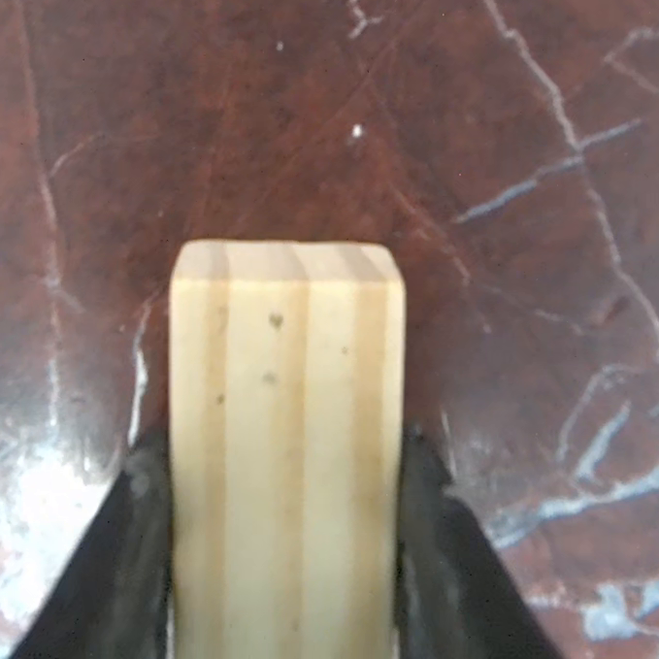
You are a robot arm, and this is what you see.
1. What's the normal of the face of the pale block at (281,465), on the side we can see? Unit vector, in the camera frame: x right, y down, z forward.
x=0.12, y=0.36, z=-0.92
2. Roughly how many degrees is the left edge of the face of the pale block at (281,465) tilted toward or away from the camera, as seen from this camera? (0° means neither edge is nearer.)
3 degrees toward the camera.
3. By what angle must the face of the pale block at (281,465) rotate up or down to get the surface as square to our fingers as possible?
Turn it 25 degrees down.
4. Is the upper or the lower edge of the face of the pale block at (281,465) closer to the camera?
The upper edge.
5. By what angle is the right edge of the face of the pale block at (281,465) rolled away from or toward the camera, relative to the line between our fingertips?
2 degrees away from the camera.
